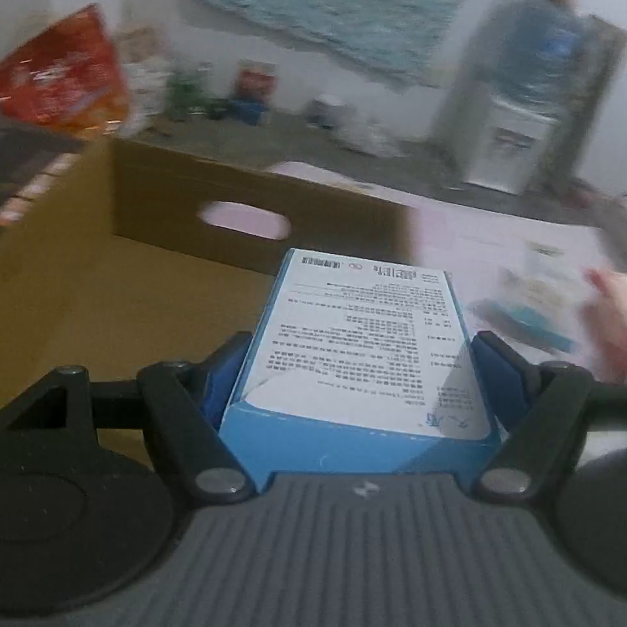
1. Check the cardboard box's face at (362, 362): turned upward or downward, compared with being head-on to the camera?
Up
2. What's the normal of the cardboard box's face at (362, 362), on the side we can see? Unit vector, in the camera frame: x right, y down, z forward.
[0.05, -0.76, -0.65]
